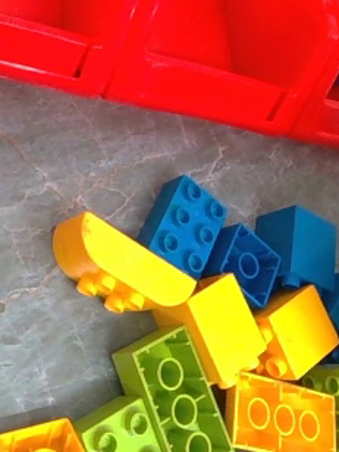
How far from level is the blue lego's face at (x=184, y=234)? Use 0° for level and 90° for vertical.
3°
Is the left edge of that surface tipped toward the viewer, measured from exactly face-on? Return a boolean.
true
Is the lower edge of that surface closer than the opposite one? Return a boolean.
true
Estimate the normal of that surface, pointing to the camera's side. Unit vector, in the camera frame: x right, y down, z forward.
(0.53, -0.25, -0.81)
